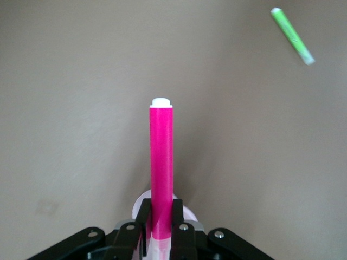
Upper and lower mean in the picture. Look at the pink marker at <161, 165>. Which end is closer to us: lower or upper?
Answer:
The upper end
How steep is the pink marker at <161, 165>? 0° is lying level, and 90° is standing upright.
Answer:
13 deg
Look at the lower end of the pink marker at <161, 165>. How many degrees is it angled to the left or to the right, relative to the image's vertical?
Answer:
1 deg to the right
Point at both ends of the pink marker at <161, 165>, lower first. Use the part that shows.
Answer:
<162, 239> and <160, 97>
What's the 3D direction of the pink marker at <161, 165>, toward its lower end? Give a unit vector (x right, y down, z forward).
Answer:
x=0.00, y=0.98, z=0.18
